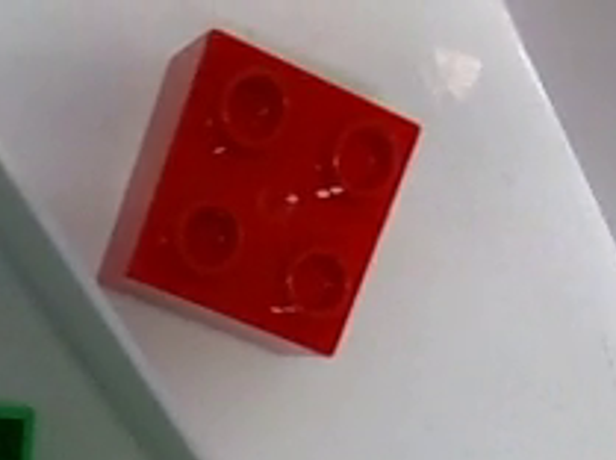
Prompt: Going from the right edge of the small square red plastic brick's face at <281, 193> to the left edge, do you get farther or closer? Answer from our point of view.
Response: Closer

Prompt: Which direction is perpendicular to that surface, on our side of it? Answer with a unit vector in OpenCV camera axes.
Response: [0.38, -0.05, -0.92]

